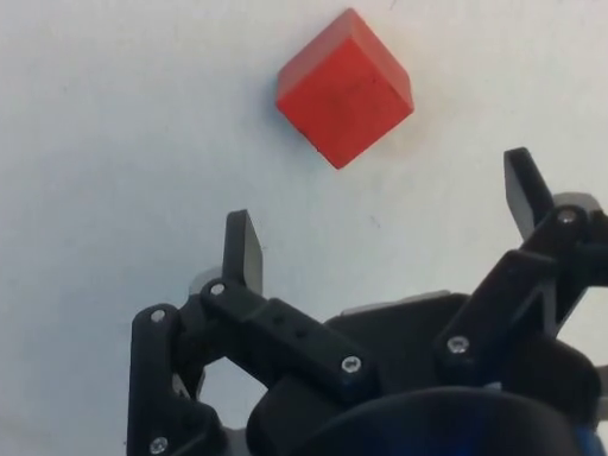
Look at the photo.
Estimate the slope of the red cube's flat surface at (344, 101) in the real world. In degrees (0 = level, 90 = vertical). 1°
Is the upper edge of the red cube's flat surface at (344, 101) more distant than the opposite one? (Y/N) N
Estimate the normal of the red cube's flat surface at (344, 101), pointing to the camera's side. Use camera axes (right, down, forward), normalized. x=-0.06, y=0.52, z=-0.85
